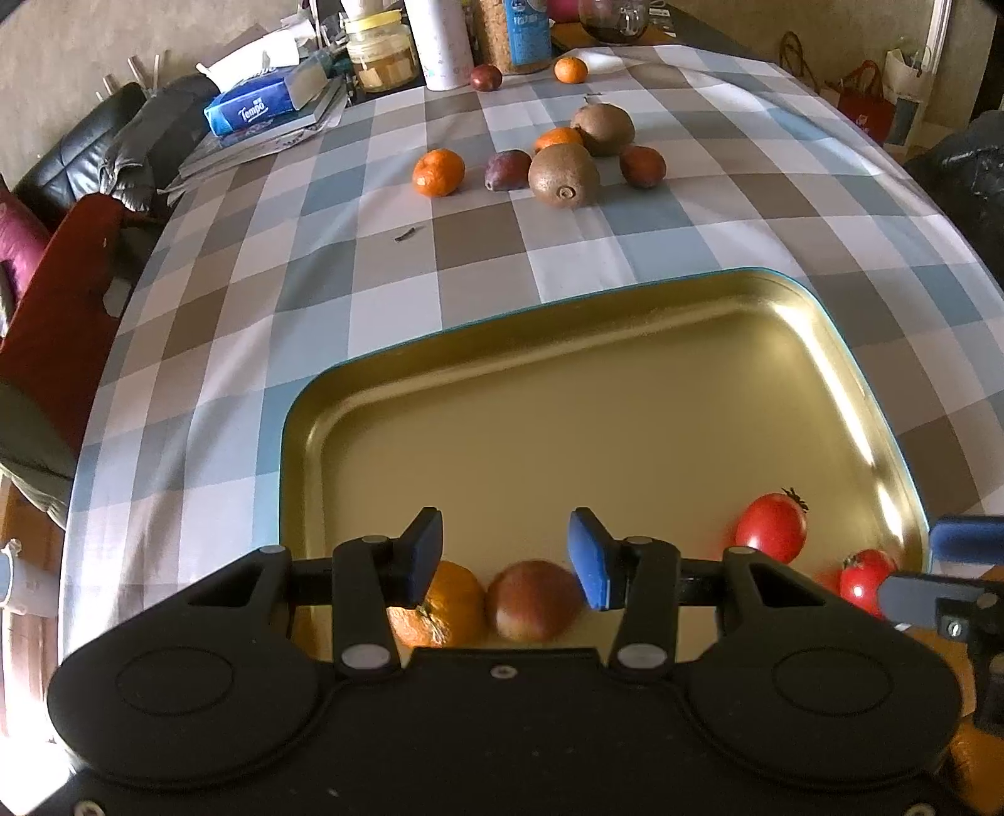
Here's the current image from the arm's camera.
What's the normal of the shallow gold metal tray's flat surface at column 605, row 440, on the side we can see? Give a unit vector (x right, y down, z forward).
(-0.13, -0.46, -0.88)
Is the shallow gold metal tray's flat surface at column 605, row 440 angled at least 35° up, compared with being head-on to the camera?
no
